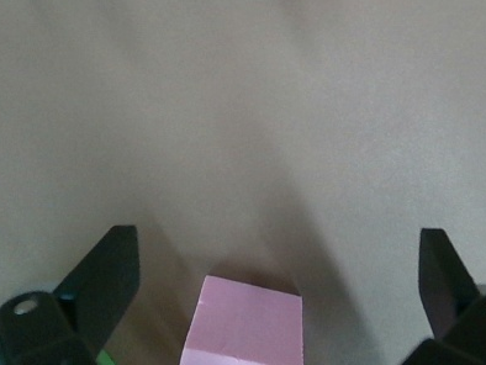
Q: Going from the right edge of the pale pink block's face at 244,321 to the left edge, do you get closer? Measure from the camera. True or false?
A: True
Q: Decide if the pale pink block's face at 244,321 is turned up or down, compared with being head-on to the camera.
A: Up
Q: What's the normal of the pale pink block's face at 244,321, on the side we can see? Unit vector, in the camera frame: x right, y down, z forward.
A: [0.24, -0.87, -0.43]
